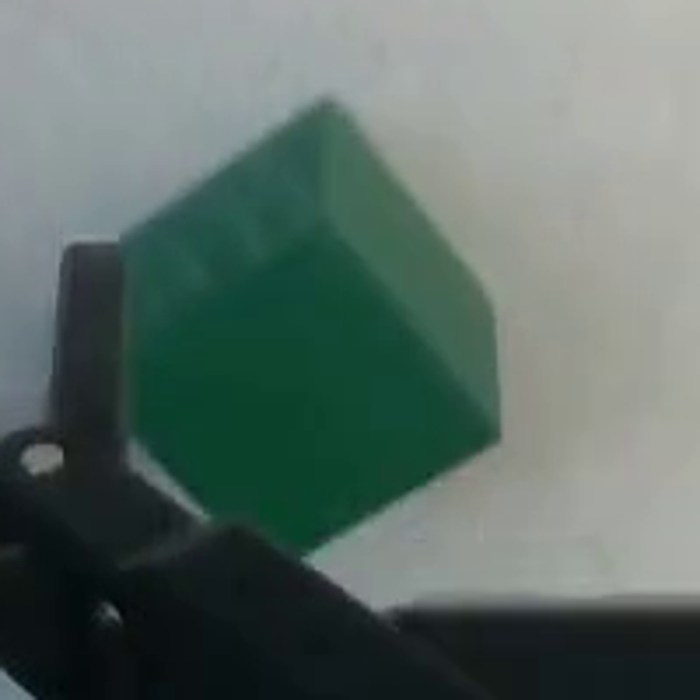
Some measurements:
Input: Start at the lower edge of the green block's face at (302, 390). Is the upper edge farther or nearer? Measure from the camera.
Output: nearer
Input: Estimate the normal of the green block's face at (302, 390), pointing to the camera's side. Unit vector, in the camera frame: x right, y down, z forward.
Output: (-0.03, 0.47, -0.88)
